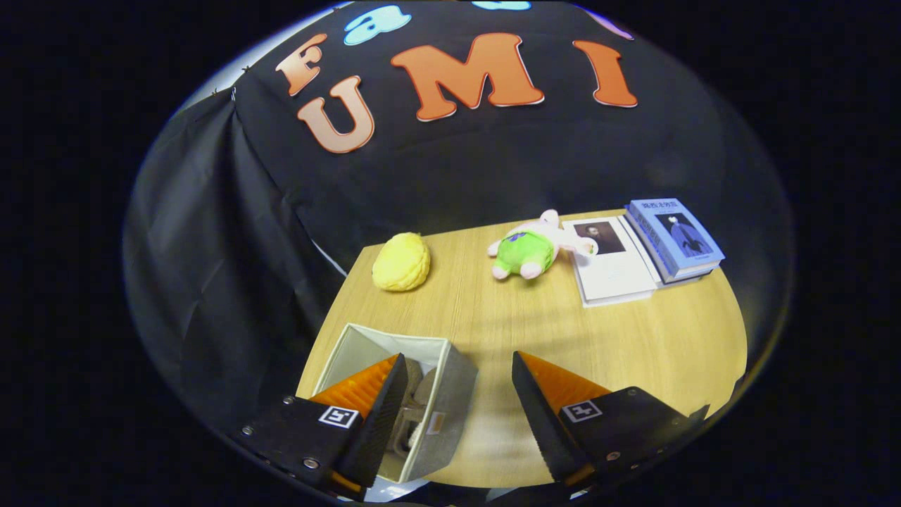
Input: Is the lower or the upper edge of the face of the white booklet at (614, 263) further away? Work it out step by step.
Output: Normal (right, down, forward): [-0.32, -0.71, -0.62]
Result: Upper
